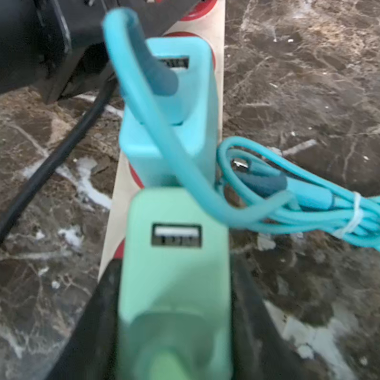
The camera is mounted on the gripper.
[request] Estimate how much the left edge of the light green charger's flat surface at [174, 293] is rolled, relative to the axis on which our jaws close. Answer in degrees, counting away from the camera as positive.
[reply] 2
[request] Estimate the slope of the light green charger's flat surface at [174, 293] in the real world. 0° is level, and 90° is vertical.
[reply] 9°
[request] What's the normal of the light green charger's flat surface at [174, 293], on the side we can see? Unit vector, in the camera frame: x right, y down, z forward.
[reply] [0.02, -0.10, -0.99]
